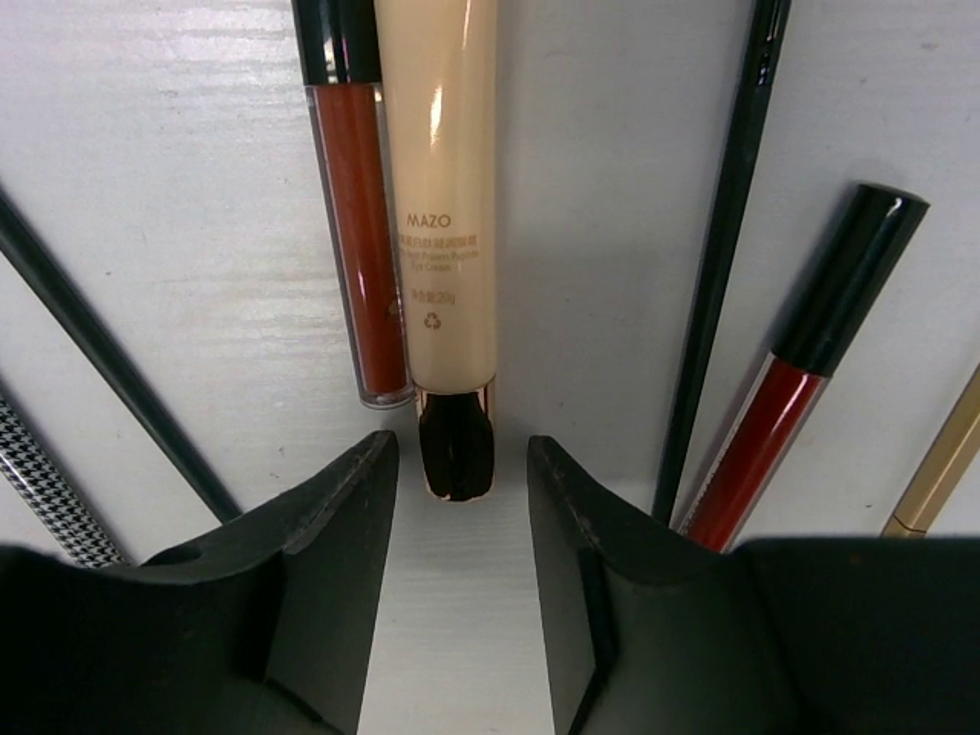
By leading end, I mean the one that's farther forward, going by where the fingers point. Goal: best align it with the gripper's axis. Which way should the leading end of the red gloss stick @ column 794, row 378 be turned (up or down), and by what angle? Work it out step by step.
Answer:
Ends: upper column 899, row 190; lower column 700, row 543
Axis, lower to upper (right, down, forward): x=0.25, y=-0.86, z=-0.45
Fingers: x=0.00, y=-0.76, z=0.65
Result: turn it 68° down
